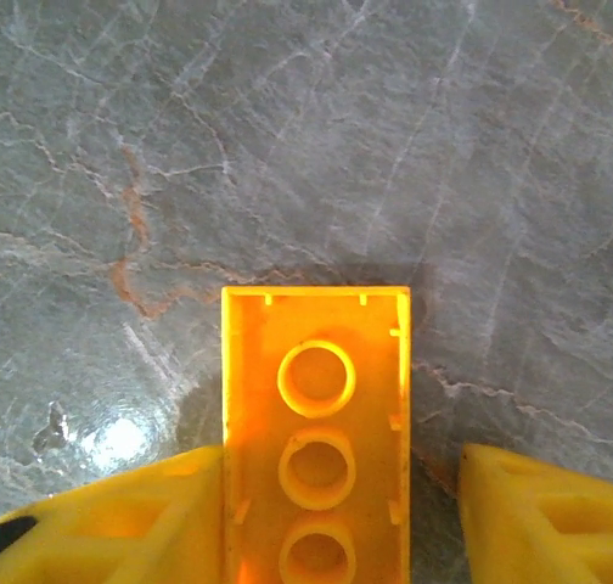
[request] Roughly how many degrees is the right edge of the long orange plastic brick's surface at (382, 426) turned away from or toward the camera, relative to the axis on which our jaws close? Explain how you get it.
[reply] Normal (right, down, forward): (-0.08, 0.01, -1.00)
Line between the fingertips: (1.00, 0.00, -0.09)
Result: Away from the camera by 1 degree.
